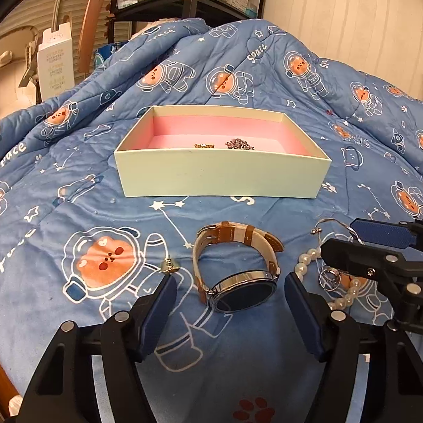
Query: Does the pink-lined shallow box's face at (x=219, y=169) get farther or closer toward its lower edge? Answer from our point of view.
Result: Farther.
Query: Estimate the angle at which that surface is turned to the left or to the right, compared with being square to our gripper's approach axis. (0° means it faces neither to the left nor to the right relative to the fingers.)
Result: 7 degrees to the right.
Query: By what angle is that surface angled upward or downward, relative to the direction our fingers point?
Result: 31 degrees downward.
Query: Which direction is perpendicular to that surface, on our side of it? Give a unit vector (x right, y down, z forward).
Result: [0.05, 0.68, -0.73]
